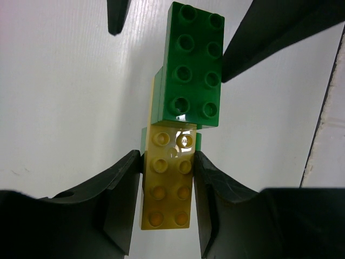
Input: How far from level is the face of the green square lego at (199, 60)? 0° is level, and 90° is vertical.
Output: 12 deg
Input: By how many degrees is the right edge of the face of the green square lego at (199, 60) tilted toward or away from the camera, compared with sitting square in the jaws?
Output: away by 14 deg
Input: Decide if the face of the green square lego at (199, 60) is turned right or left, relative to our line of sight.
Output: right
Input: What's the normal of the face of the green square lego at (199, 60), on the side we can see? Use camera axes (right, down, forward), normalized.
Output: [0.23, -0.03, -0.97]
